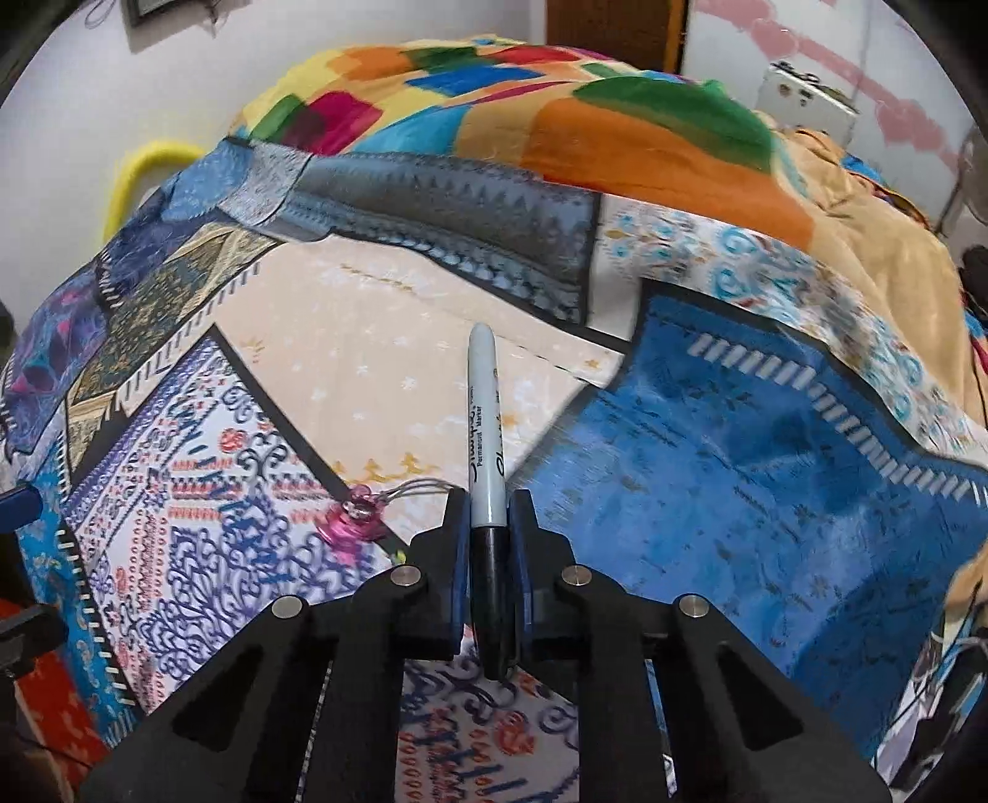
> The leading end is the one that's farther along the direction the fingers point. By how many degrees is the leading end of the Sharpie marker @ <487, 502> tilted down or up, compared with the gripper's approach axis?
up by 42°
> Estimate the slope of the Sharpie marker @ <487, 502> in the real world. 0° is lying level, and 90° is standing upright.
4°
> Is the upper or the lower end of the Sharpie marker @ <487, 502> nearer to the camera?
lower
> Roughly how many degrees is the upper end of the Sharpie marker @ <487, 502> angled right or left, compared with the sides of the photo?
left by 2°
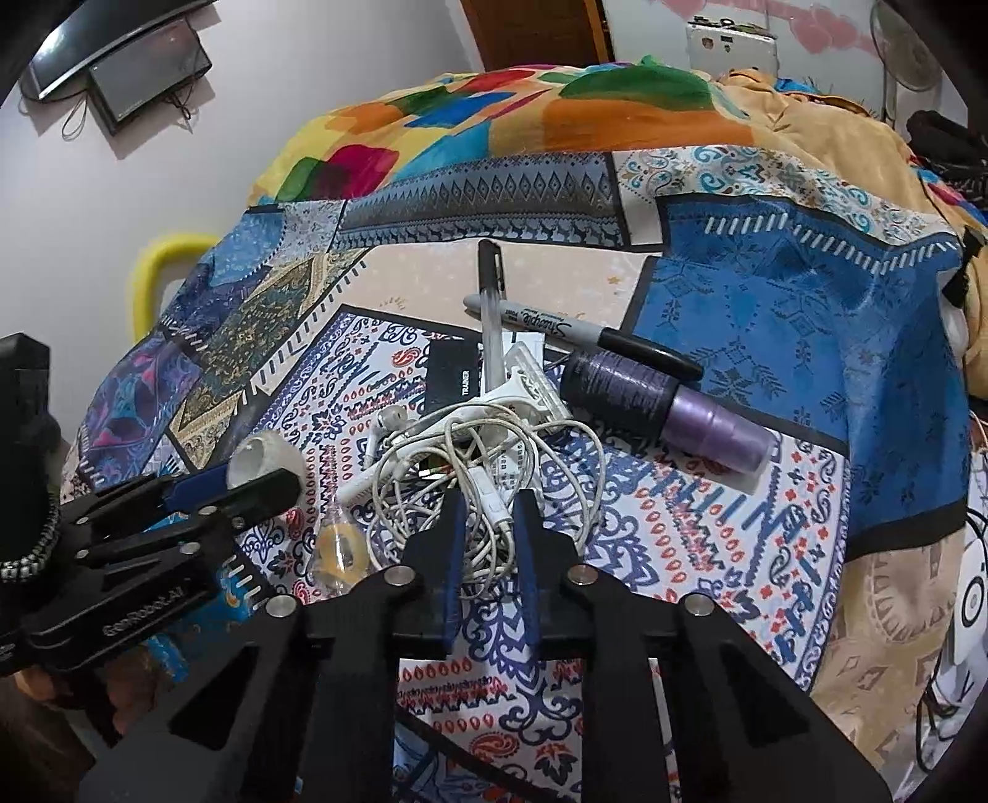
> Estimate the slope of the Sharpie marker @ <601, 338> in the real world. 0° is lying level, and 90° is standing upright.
1°
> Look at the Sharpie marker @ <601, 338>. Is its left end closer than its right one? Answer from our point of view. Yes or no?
no
